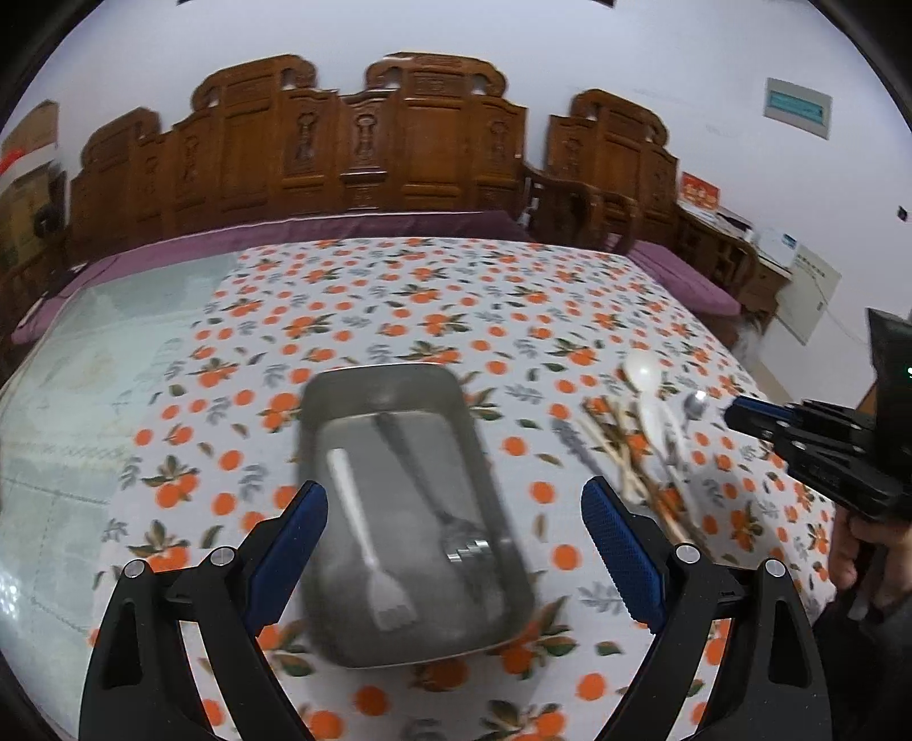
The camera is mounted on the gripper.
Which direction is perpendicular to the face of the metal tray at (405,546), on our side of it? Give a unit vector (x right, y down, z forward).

[0.12, -0.74, -0.66]

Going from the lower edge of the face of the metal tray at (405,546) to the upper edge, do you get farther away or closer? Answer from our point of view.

Farther away.

